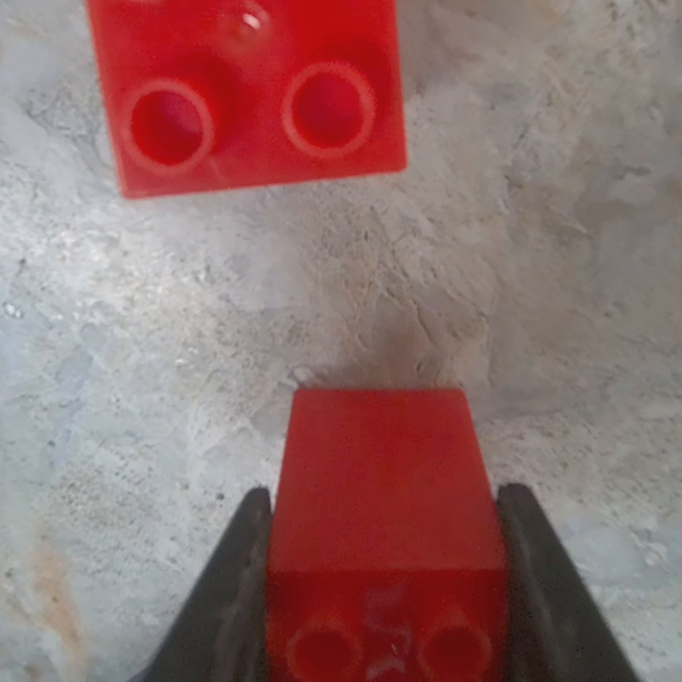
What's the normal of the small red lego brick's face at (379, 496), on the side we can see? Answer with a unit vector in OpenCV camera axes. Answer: (0.01, -0.91, -0.42)
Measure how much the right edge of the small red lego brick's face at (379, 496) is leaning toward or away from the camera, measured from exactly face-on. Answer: away by 2 deg
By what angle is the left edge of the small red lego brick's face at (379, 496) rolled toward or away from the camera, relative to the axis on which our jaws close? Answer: toward by 1 deg
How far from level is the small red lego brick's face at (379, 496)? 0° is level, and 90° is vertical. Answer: 86 deg
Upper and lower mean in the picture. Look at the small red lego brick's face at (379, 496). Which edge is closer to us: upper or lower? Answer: lower
